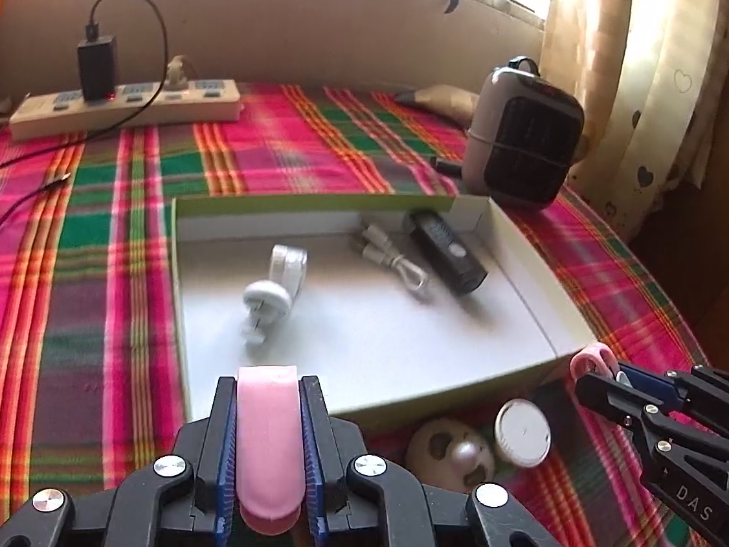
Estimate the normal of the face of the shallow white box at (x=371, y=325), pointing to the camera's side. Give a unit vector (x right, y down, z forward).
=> x=0.27, y=-0.70, z=-0.66
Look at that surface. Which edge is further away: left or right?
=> The right edge
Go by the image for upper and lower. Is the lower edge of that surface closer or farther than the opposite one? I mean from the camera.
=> Closer
